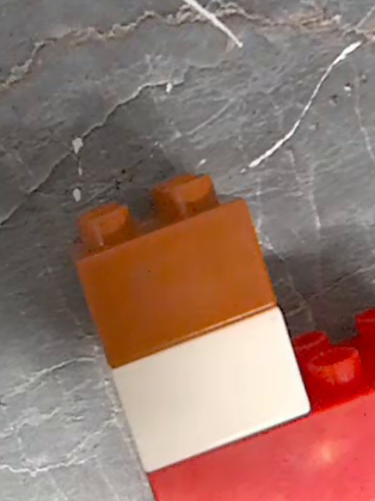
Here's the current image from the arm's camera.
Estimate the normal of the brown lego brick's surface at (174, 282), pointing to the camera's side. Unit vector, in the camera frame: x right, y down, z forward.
(0.16, 0.06, -0.99)
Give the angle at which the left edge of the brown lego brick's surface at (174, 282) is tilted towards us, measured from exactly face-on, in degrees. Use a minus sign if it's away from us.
8
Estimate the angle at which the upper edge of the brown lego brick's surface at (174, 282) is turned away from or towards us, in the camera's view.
Towards by 6 degrees
